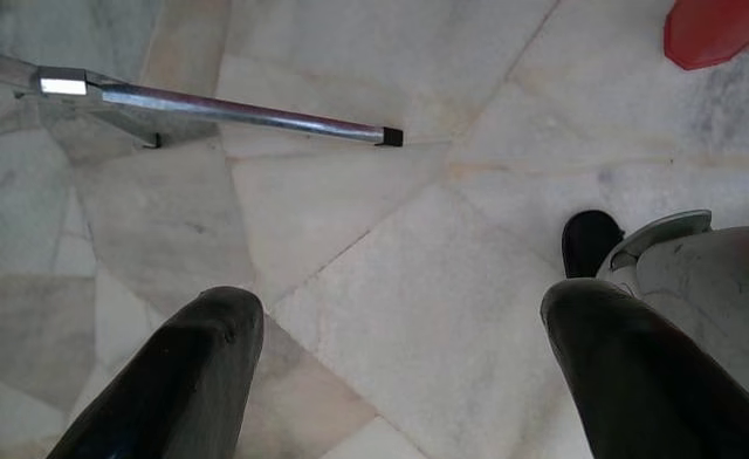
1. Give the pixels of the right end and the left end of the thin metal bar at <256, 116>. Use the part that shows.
<390, 136> and <100, 92>
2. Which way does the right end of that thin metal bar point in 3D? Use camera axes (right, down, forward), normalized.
[0.77, -0.01, 0.63]
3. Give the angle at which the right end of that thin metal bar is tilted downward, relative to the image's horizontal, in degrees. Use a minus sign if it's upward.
9
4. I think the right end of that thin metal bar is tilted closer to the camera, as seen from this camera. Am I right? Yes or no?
no
